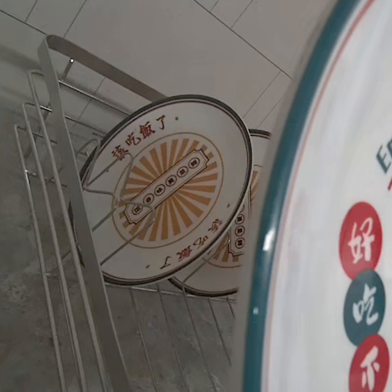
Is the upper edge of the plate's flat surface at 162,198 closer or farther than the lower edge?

Farther

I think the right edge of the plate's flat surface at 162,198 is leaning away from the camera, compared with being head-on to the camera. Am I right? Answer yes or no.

No

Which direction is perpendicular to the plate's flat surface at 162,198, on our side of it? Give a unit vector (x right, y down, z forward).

x=-0.47, y=-0.50, z=-0.73

